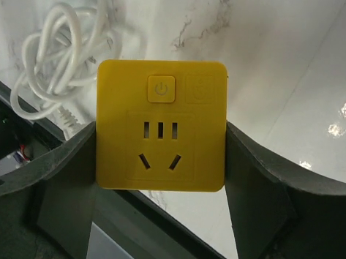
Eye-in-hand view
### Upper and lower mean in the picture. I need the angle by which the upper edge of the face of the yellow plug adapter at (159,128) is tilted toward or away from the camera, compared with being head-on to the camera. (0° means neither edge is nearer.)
Toward by 6 degrees

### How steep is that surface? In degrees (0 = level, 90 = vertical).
46 degrees

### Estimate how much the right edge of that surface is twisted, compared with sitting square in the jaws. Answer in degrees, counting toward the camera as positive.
1

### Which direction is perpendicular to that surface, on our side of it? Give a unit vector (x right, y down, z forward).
(0.02, 0.10, -0.99)

